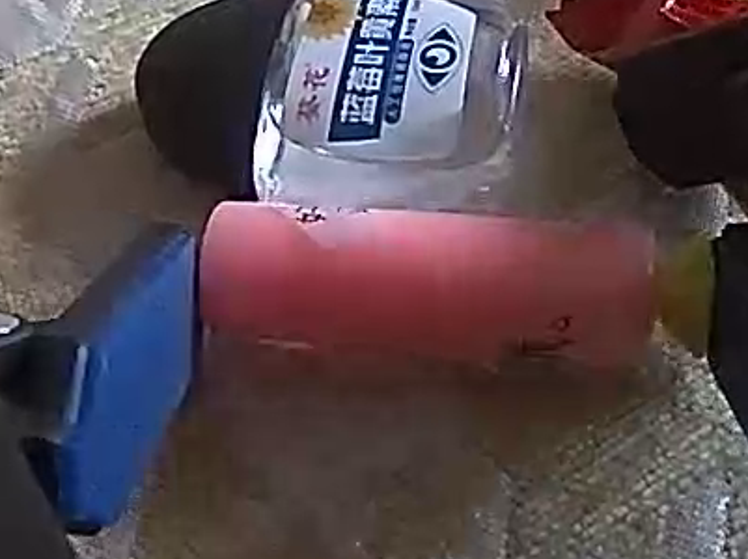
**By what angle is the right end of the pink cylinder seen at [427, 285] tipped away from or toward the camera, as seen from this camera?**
1° toward the camera.

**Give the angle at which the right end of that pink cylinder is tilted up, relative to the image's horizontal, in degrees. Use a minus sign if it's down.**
-5

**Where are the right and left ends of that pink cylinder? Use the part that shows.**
[656, 304] and [198, 261]

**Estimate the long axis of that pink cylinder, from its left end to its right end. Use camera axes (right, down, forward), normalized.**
x=0.99, y=0.10, z=-0.05

